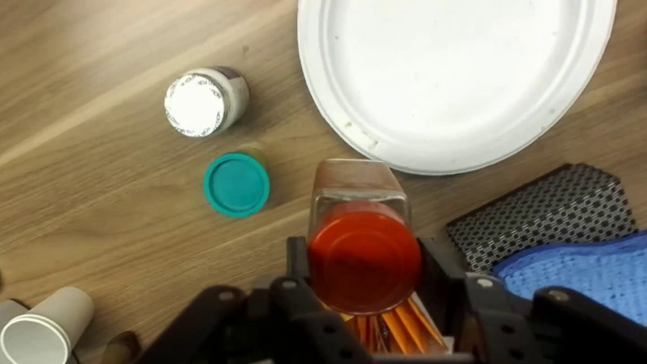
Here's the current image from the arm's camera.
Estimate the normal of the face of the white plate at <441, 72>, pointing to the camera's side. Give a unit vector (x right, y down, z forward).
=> x=0.00, y=0.29, z=-0.96
